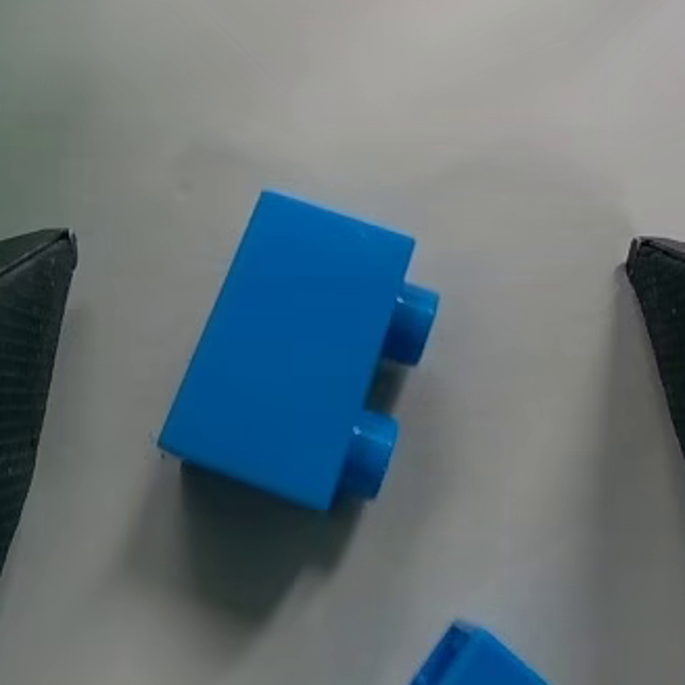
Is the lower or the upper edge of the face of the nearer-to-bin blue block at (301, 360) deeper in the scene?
The upper edge.

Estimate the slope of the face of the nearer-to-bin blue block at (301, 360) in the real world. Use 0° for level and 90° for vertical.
5°.

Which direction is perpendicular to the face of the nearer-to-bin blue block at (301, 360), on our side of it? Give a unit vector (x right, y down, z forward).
[0.09, -0.24, -0.97]

